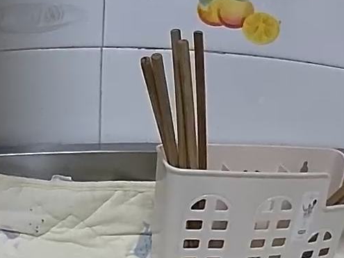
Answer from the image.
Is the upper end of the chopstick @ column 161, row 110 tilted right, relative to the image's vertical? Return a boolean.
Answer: False
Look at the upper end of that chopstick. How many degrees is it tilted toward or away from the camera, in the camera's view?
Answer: Toward the camera by 33°.
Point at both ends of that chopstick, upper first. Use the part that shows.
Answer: column 149, row 55 and column 173, row 165
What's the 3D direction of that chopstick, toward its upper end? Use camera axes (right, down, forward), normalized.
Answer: x=-0.16, y=-0.81, z=-0.57
